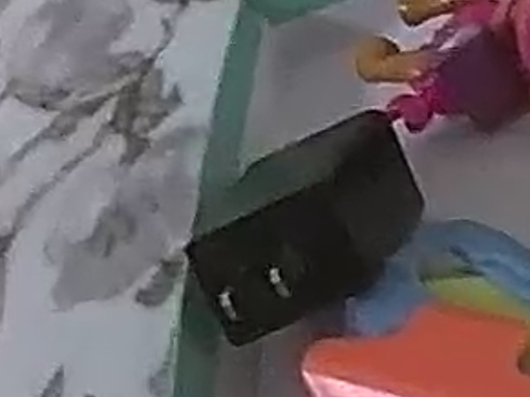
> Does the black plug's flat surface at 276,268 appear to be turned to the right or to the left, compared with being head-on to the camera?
To the left.
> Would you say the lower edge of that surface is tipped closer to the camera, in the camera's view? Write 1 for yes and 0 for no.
0
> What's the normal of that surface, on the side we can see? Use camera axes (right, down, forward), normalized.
[-0.30, 0.27, -0.91]
